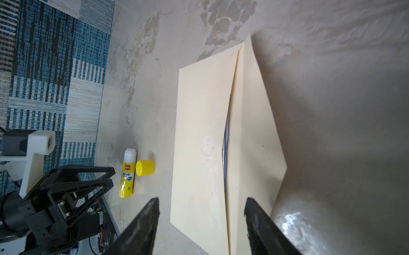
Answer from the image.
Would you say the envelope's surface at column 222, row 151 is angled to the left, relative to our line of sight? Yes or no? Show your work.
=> Normal (right, down, forward): (-0.67, -0.07, -0.74)
Result: Yes
